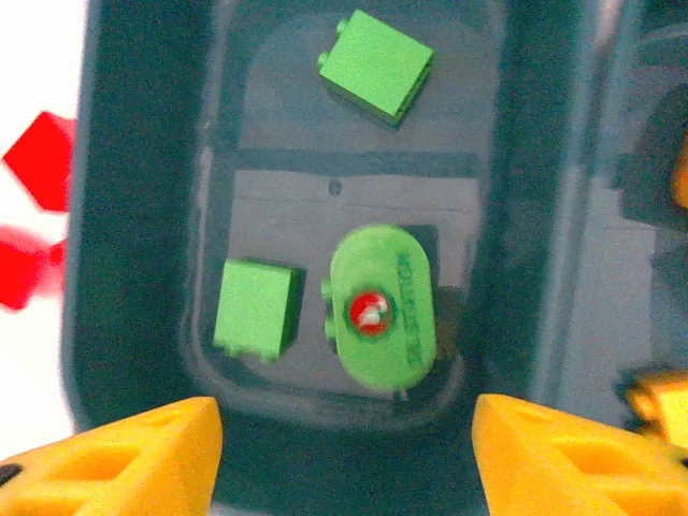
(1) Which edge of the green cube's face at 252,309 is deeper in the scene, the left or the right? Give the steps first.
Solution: Normal (right, down, forward): x=-0.15, y=0.03, z=-0.99
Result: Left
